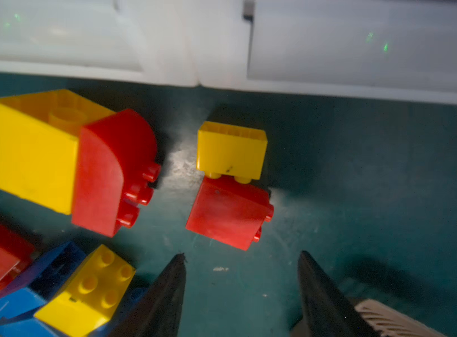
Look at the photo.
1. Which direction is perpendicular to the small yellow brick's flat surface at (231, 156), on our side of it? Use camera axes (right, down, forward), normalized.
x=-0.08, y=0.42, z=-0.90
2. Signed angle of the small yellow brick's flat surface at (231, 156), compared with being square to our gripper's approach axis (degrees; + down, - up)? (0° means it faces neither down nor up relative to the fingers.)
-5
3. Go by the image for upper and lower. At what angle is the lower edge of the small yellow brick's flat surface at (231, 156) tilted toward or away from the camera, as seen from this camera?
21 deg away
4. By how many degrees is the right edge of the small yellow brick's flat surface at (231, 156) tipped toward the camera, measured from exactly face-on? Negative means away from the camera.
4
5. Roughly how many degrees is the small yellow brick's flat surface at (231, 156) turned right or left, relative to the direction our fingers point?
3 deg left
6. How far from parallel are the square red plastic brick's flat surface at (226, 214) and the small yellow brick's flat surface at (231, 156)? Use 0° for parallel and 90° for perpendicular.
1 deg
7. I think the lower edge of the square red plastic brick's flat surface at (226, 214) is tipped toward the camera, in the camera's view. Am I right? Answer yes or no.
no
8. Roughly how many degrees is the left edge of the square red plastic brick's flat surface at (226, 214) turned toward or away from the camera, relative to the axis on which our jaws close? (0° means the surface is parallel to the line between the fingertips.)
3 deg away
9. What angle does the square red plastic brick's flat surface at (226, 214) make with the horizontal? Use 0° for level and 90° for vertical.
2 deg
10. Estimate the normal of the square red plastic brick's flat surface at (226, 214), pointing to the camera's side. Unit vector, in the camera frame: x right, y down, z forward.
x=-0.08, y=0.41, z=-0.91
